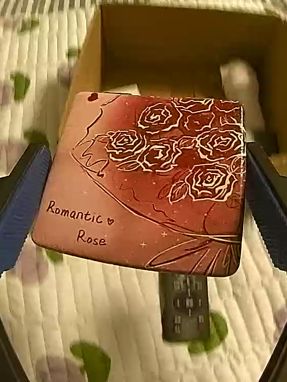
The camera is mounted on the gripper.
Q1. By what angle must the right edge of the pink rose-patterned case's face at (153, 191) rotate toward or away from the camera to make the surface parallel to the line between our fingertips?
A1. Turn it away from the camera by 4 degrees.

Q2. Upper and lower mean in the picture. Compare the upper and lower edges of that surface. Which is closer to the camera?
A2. Lower.

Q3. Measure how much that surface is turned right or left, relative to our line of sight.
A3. Left by 2 degrees.

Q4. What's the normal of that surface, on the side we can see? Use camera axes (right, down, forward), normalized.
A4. [-0.06, -0.31, -0.95]

